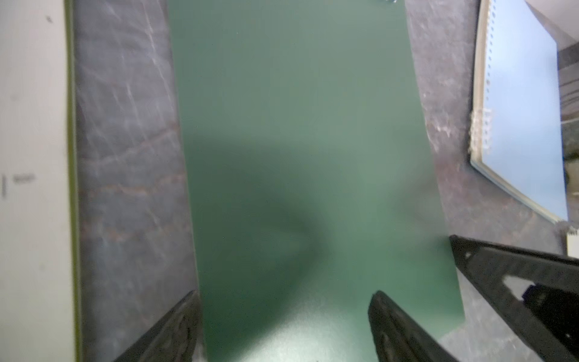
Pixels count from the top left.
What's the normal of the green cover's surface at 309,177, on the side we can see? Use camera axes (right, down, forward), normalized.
x=0.38, y=-0.14, z=-0.91
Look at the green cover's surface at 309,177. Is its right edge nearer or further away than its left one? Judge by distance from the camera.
further away
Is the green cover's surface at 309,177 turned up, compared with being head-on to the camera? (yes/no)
yes
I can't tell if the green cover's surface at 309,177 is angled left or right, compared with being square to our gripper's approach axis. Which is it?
right
